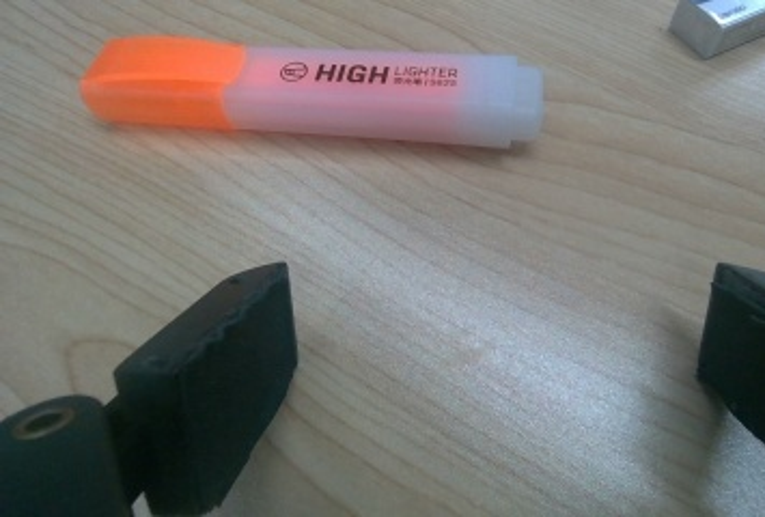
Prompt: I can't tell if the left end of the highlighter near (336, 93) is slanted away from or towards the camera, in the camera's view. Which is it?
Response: Away

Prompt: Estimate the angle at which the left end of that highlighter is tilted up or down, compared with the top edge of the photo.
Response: Up by 3°

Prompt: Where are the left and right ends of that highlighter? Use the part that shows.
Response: (79, 78) and (543, 106)

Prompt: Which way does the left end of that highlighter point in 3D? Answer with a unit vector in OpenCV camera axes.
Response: (-0.97, -0.08, 0.21)

